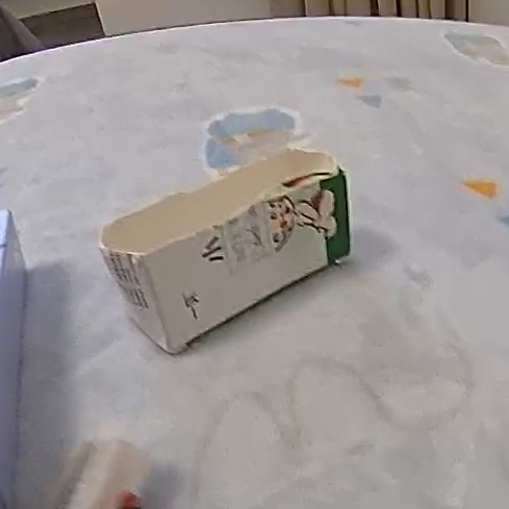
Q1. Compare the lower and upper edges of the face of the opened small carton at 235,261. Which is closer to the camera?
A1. the upper edge

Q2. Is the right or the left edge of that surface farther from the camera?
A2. the right edge

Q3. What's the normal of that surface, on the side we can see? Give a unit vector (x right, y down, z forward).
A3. (0.59, 0.31, -0.74)

